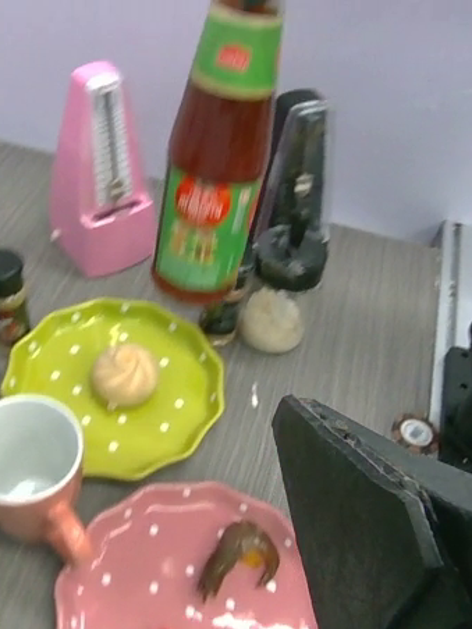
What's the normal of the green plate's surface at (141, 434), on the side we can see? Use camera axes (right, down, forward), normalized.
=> x=0.15, y=-0.67, z=-0.72
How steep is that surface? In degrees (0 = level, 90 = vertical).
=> 1°.
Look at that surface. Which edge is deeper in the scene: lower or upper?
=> The upper edge.
